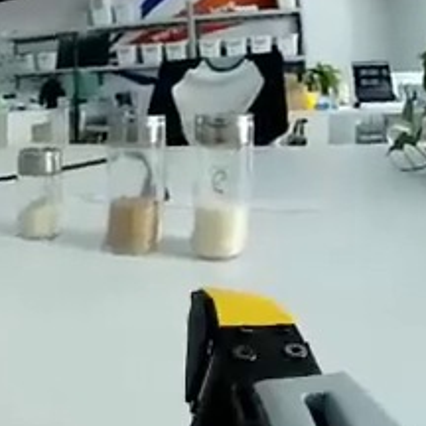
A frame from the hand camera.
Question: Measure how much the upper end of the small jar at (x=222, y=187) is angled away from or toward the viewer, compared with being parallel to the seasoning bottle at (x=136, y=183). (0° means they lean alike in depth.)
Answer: 4° toward

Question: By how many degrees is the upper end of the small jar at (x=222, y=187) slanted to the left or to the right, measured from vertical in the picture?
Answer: 4° right

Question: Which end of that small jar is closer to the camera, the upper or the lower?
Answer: Upper

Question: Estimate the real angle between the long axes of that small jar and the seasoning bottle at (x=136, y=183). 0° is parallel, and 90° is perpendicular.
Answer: 4°

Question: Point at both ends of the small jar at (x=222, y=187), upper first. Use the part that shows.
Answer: (x=224, y=115) and (x=215, y=259)

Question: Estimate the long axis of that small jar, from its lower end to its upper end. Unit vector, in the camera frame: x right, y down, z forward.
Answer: [0.06, -0.95, -0.29]

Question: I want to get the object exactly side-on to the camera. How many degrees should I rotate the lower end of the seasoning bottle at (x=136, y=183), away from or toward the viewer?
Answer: Turn it 10° toward the viewer

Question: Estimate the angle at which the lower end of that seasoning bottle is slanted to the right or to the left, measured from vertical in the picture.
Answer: 2° left

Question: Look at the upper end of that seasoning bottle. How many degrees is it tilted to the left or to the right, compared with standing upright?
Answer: 1° right

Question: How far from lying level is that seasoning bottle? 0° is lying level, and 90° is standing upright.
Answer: 88°

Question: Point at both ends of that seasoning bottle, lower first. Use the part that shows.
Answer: (x=132, y=253) and (x=136, y=113)

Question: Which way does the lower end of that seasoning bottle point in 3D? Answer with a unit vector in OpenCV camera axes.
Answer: [-0.05, 0.97, 0.23]

